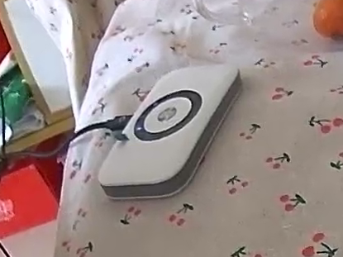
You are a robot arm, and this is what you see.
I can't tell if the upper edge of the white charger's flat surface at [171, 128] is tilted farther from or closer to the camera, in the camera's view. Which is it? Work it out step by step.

Normal (right, down, forward): x=-0.34, y=-0.75, z=-0.57
Result: farther from the camera

